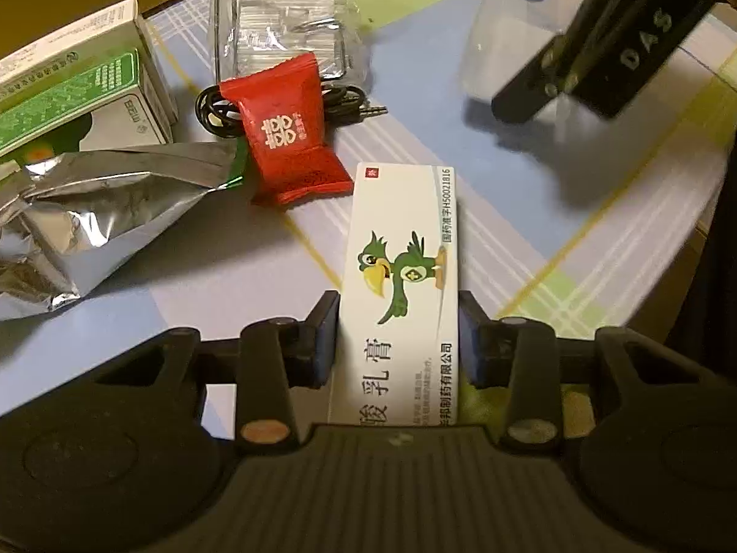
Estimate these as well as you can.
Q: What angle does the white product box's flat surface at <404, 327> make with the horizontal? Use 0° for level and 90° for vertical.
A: 4°.
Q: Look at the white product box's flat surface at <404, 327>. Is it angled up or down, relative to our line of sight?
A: Up.
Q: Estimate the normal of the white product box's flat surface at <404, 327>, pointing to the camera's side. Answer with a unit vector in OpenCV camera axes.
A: x=-0.06, y=-0.33, z=-0.94
